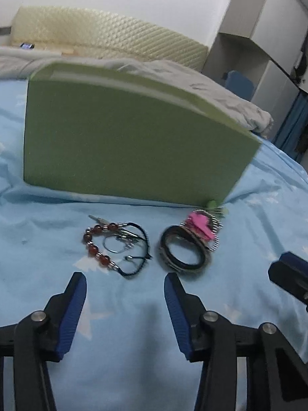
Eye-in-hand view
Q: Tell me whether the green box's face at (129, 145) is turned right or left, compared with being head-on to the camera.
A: Right.
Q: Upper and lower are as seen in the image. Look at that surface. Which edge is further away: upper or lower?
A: Lower.
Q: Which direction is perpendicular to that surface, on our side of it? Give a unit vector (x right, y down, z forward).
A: (0.30, 0.66, -0.69)
